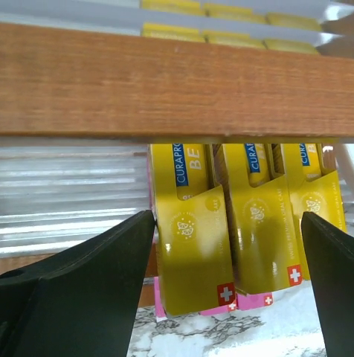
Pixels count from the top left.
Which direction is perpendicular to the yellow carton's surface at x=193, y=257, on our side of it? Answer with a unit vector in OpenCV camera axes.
[0.10, -0.19, -0.98]
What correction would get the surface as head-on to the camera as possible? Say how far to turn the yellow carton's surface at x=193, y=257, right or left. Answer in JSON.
{"turn": "left", "degrees": 9}
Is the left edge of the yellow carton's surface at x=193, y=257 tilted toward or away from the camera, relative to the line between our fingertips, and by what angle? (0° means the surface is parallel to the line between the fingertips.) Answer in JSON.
{"direction": "toward", "degrees": 18}
